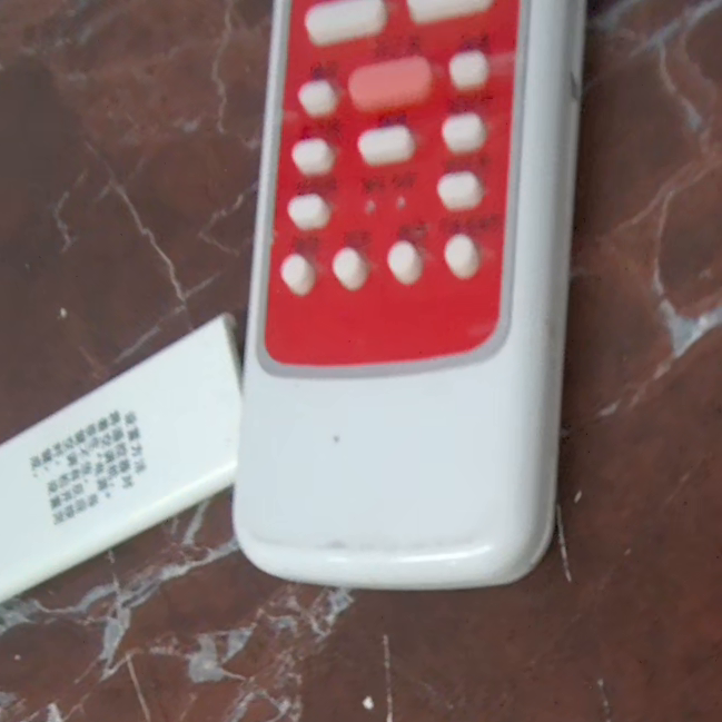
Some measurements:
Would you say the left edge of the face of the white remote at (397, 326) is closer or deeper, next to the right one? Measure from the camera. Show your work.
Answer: Normal (right, down, forward): x=-0.54, y=-0.36, z=-0.76
Result: deeper
